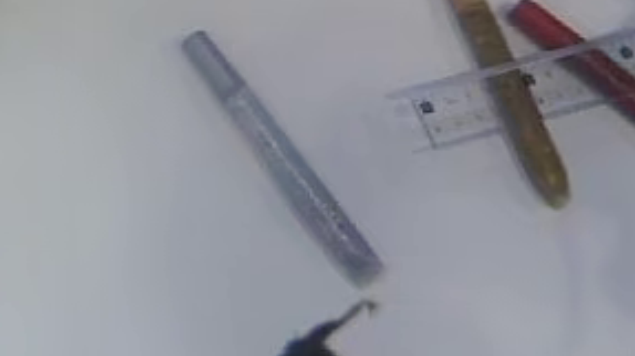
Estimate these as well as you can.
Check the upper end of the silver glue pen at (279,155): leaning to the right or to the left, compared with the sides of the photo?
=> Left.
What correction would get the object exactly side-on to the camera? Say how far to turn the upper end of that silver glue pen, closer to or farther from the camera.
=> Turn it 9 deg closer to the camera.
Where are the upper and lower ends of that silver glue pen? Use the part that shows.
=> (191,34) and (370,282)
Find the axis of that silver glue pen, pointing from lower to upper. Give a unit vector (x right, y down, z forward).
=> [-0.57, -0.81, 0.11]
